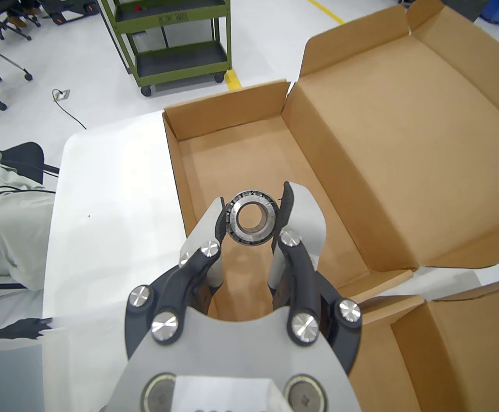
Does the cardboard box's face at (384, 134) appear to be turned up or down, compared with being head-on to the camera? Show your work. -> Normal (right, down, forward): [-0.30, -0.28, -0.91]
Result: up
